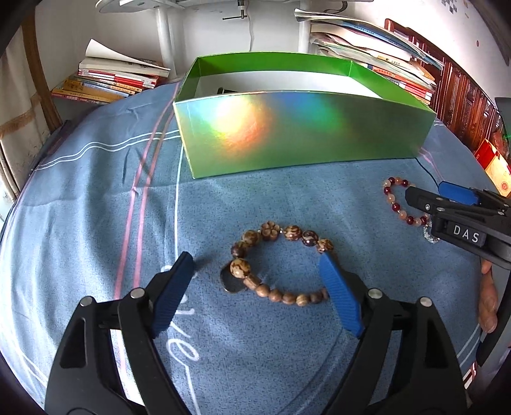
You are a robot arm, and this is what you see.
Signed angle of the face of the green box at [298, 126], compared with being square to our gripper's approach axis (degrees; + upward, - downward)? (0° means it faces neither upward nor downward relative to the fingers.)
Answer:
-38
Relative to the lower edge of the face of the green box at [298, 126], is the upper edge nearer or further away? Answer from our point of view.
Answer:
Nearer
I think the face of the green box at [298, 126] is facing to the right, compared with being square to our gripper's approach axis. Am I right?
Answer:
Yes
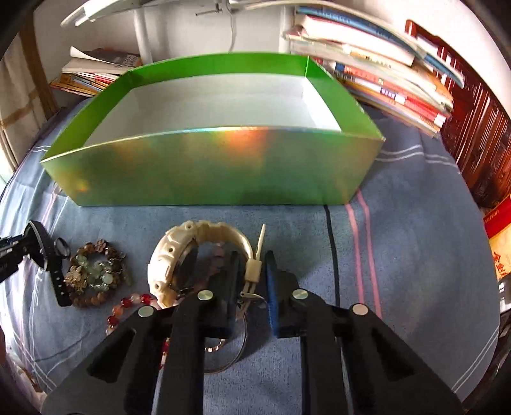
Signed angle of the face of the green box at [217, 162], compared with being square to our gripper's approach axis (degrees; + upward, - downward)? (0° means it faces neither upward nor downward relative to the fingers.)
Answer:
-43
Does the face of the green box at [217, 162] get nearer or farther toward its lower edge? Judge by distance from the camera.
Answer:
Farther
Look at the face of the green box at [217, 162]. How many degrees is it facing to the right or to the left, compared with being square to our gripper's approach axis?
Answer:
1° left
